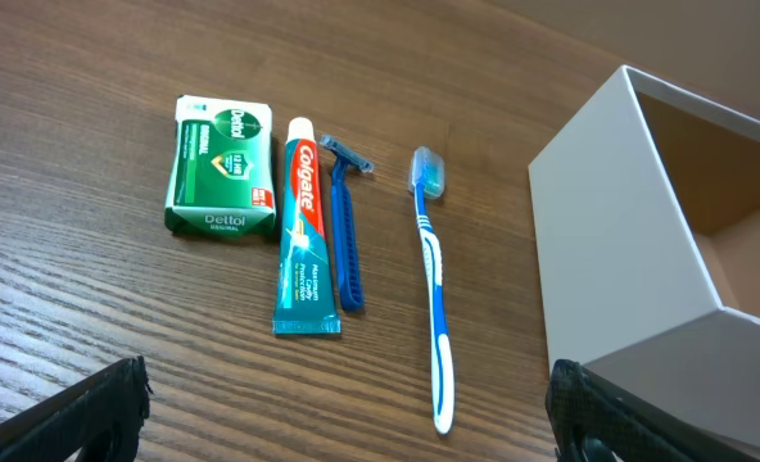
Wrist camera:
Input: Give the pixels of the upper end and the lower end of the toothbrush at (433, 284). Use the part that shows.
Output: (419, 147) and (448, 434)
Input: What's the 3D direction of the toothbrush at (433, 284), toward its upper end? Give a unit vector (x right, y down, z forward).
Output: x=-0.02, y=-0.81, z=0.58
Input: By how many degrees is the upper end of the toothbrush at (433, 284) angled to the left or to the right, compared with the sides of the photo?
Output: to the left by 6 deg
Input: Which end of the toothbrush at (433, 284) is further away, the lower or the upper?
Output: the upper end
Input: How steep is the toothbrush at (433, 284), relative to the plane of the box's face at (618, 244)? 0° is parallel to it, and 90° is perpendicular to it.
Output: 9 deg
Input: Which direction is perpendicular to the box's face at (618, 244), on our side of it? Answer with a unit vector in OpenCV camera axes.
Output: x=-0.94, y=-0.29, z=-0.17
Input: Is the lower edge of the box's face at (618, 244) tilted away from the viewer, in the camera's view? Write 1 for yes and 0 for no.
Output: 0
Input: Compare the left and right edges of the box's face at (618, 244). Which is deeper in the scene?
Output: the left edge
